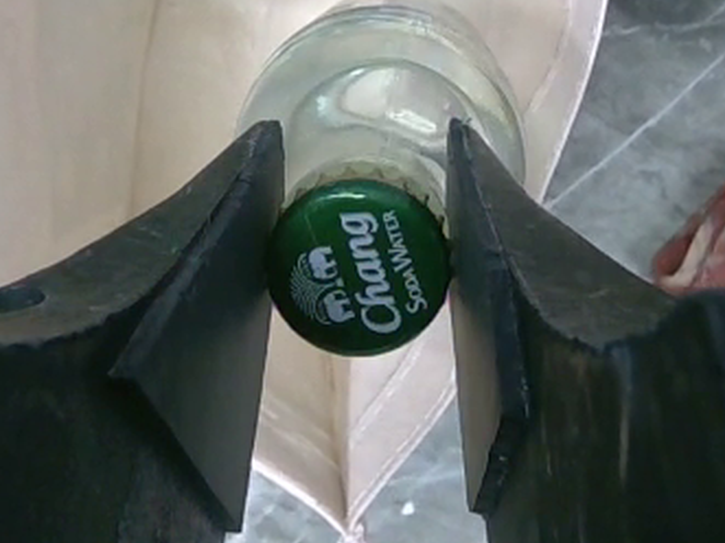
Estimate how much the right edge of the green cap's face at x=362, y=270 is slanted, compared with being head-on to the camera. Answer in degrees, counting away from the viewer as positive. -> -3
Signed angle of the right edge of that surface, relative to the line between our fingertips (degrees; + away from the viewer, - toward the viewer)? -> 0
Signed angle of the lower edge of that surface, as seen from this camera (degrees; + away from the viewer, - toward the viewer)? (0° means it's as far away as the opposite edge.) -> 26
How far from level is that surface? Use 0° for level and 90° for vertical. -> 15°
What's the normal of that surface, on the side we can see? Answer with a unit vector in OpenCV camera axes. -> (-0.05, 0.44, -0.90)
